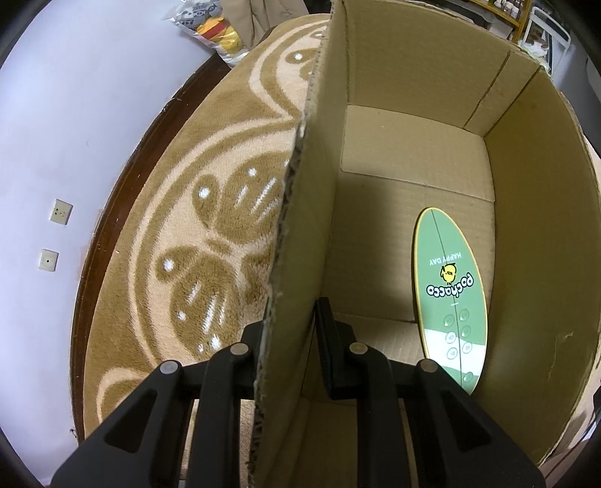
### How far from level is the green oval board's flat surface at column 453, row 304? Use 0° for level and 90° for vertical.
1 degree

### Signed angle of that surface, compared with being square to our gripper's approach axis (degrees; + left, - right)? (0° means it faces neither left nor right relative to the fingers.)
12

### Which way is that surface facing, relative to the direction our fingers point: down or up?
Up

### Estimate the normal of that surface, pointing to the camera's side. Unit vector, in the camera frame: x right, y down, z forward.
[-0.16, -0.22, -0.96]

